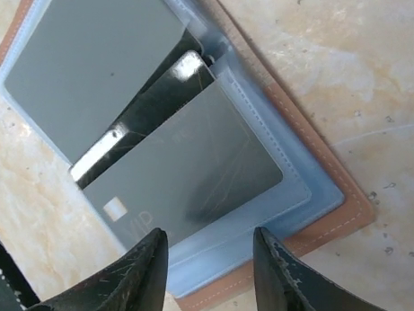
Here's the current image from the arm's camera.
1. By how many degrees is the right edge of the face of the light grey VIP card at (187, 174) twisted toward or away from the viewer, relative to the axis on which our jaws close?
21° toward
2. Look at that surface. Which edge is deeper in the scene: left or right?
left
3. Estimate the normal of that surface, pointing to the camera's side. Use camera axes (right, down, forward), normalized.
(-0.39, 0.31, -0.87)
